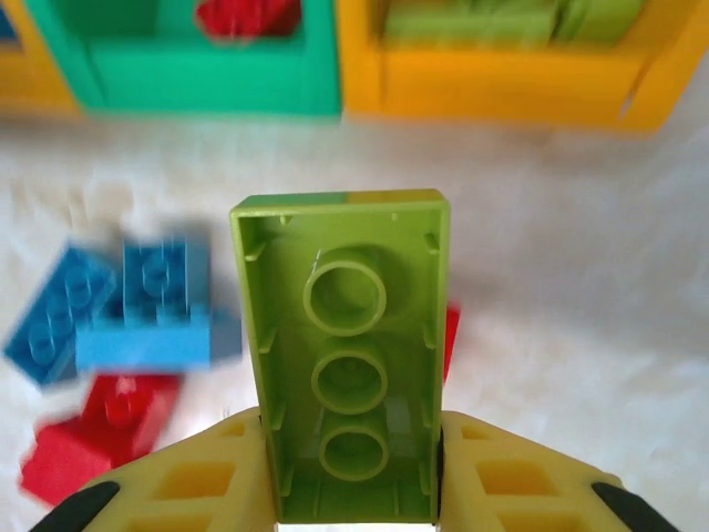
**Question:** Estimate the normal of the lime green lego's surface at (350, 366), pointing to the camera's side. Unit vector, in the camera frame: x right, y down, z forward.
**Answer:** (-0.04, 0.30, -0.95)

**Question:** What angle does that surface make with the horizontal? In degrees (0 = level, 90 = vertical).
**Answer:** 23 degrees

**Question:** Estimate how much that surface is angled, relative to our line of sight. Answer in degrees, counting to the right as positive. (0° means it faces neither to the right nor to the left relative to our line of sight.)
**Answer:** -3

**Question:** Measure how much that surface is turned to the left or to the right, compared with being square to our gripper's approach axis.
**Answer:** left by 3 degrees

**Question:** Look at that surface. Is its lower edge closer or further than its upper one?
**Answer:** further

